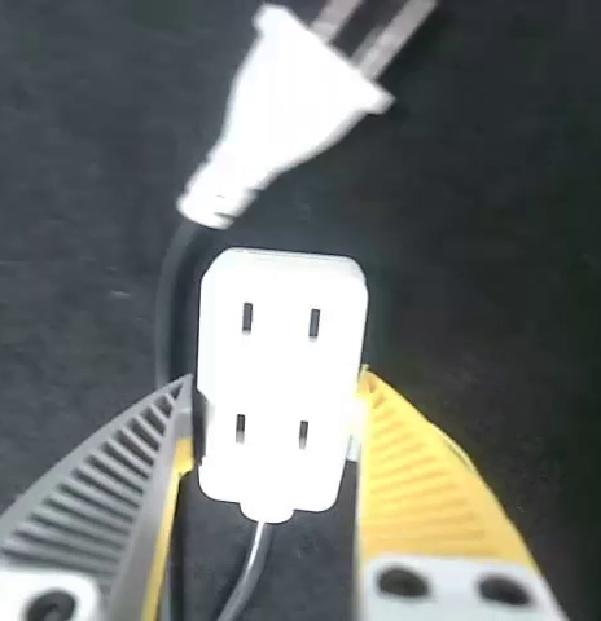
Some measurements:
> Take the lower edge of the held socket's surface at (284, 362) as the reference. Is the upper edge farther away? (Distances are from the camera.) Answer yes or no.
no
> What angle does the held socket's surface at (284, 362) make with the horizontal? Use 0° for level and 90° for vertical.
5°
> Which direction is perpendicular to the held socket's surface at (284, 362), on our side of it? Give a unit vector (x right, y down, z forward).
(0.01, 0.41, -0.91)
